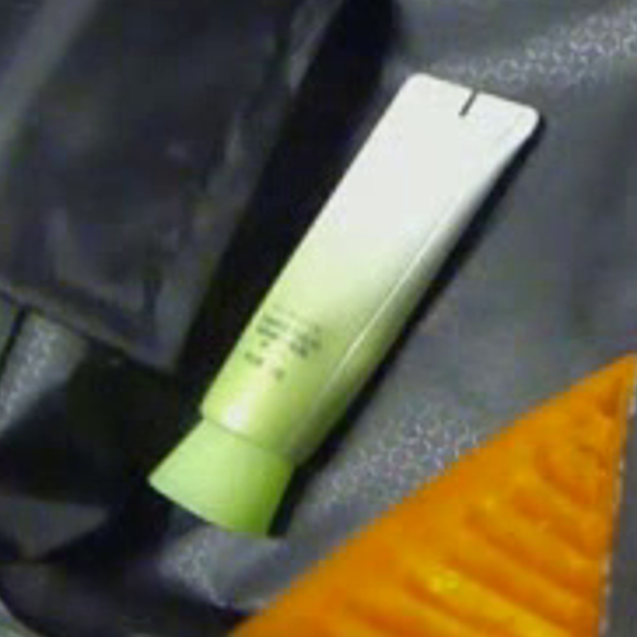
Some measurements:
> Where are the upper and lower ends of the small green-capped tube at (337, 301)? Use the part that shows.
(481, 82) and (201, 519)
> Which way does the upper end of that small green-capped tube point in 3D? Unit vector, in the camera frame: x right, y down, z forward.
x=0.50, y=-0.86, z=0.13
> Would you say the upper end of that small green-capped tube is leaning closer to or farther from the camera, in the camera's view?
farther
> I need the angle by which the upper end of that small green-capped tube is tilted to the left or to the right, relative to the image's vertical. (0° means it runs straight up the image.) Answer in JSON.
{"direction": "right", "degrees": 33}
